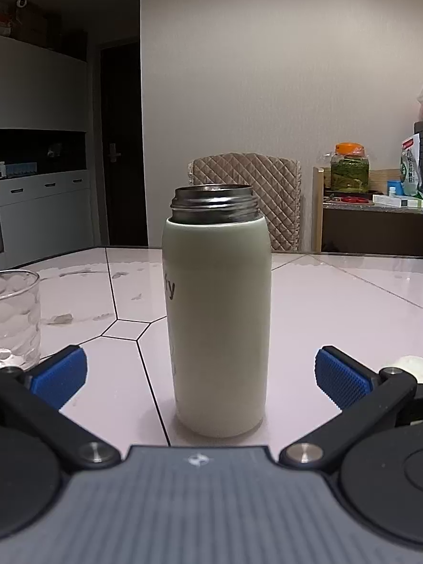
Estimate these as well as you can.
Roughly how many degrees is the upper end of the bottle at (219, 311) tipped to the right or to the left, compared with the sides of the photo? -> Left by 1 degree
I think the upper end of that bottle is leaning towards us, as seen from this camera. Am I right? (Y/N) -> Y
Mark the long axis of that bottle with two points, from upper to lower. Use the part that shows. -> (216, 183) and (221, 438)
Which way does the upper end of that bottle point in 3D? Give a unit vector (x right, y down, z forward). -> x=-0.03, y=-0.95, z=-0.30
